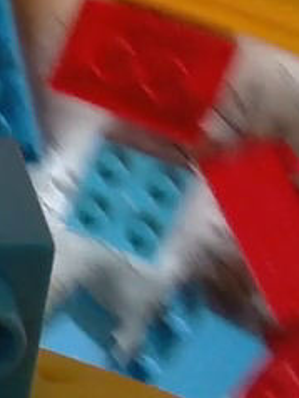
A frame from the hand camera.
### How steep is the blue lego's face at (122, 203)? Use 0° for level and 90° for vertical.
3°.

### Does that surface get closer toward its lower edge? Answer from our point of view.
No.

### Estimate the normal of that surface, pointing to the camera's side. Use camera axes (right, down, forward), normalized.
x=-0.01, y=0.15, z=-0.99

